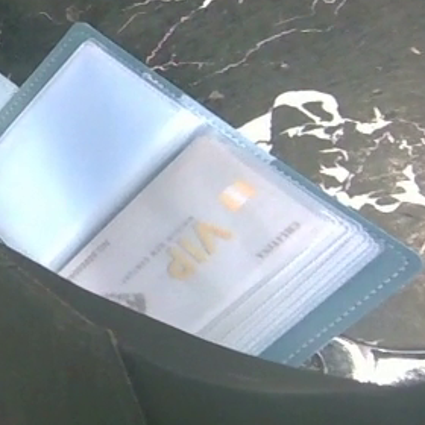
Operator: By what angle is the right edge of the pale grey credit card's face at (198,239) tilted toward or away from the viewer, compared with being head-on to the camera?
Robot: 11° toward
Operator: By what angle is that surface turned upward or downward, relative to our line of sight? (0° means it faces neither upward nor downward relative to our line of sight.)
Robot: 6° up
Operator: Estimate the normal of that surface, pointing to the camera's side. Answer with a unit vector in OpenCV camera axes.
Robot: x=-0.18, y=-0.13, z=-0.98
